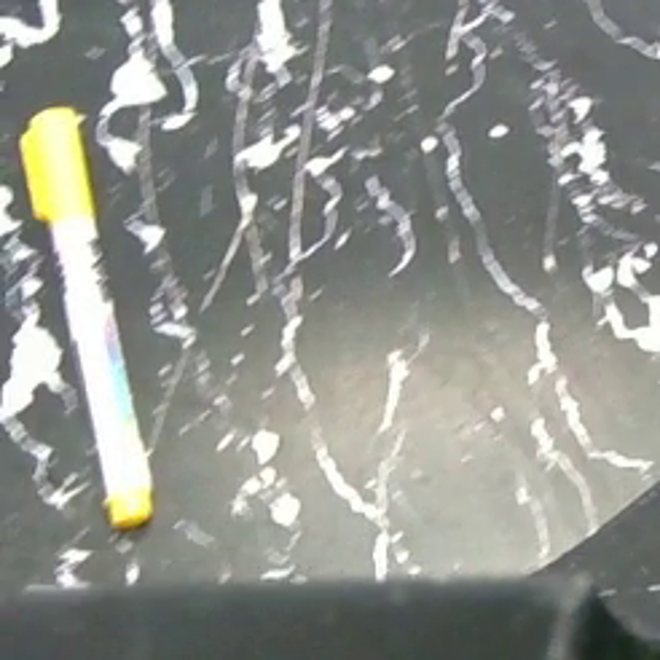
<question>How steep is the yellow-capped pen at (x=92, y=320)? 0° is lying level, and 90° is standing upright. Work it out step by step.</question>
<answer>Ends: upper (x=46, y=109); lower (x=137, y=526)
Axis, lower to upper (right, down, forward): x=-0.25, y=-0.87, z=0.43
Up: x=-0.01, y=-0.46, z=-0.89
Result: 1 degree</answer>
